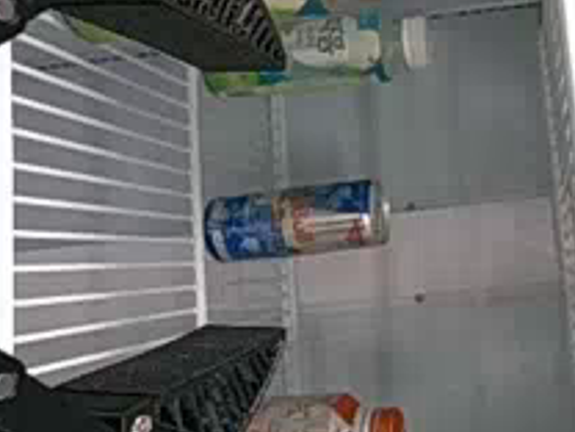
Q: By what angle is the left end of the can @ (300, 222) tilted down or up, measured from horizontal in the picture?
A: down by 5°
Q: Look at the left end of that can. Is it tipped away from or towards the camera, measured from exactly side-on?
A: away
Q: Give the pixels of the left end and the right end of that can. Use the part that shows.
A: (204, 231) and (389, 214)
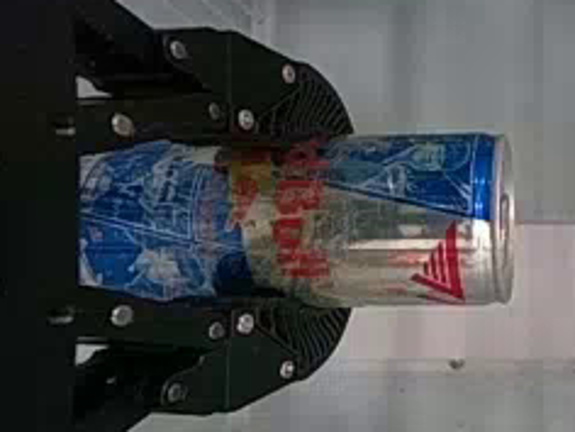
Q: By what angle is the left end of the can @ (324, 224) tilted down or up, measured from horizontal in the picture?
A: 0°
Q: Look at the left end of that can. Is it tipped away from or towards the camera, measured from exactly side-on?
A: away
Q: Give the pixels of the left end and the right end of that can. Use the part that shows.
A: (79, 224) and (513, 224)
